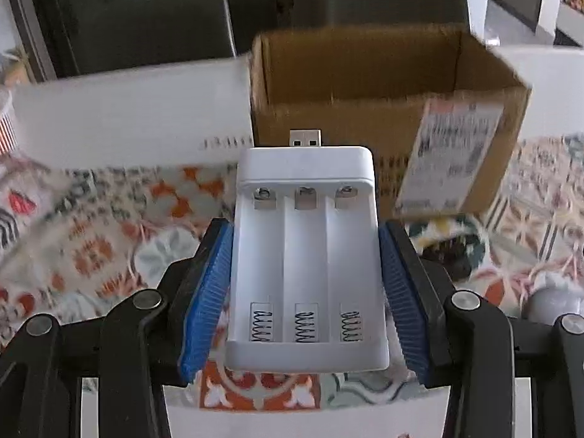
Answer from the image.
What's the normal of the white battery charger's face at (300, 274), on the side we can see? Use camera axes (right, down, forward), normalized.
x=-0.04, y=-0.42, z=-0.91
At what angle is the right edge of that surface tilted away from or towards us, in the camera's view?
towards by 1 degree
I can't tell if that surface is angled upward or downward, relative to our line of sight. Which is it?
up
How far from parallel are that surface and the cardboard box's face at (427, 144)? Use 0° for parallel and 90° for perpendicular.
74 degrees
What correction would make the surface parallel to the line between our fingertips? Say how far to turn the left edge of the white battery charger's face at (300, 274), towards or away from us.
turn it towards us by 2 degrees
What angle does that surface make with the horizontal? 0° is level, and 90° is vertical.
15 degrees
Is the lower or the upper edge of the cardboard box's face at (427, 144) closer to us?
upper
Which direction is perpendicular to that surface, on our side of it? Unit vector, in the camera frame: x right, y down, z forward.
x=0.00, y=0.76, z=-0.66
